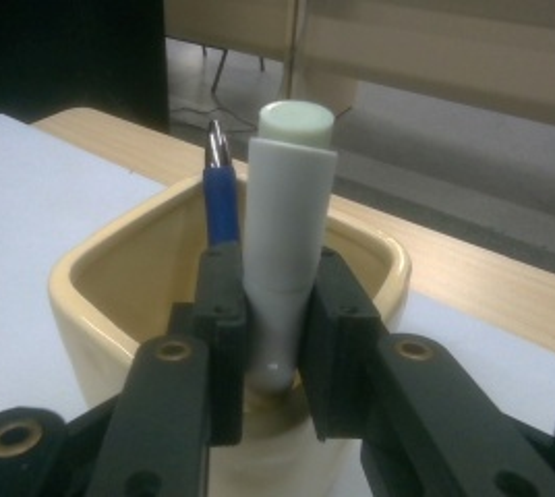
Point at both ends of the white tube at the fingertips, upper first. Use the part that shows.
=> [297, 101] and [268, 395]
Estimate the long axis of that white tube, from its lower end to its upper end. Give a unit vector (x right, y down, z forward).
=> x=0.08, y=-0.89, z=-0.45
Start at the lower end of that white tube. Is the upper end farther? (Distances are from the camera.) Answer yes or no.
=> No.
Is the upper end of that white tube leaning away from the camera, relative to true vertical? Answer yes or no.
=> Yes.
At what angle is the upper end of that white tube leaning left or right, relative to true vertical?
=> 1° left.
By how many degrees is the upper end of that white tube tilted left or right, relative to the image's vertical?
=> 6° right.
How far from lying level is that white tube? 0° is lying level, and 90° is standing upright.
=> 76°.
